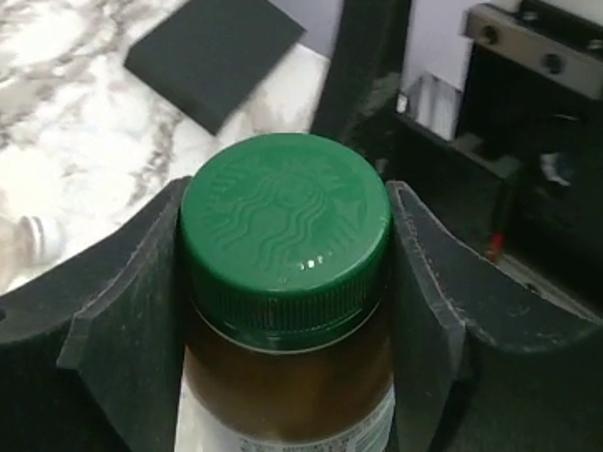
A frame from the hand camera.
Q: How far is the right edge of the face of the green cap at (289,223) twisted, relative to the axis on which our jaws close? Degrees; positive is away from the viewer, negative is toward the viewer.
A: 0
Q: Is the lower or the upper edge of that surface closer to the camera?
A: The lower edge
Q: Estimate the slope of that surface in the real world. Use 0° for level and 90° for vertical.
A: 28 degrees
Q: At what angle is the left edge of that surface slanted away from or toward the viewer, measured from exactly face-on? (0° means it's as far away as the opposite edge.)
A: Away from the viewer by 2 degrees
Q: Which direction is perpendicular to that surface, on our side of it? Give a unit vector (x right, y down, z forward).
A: x=-0.01, y=-0.63, z=-0.78
